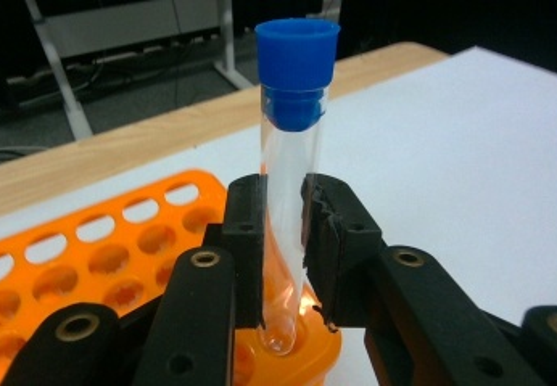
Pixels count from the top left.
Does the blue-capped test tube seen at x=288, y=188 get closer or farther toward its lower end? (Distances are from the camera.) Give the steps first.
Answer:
Ends: lower x=277, y=354; upper x=299, y=19
Axis, upper to lower (right, down, forward): (-0.04, 0.82, 0.57)
Result: farther
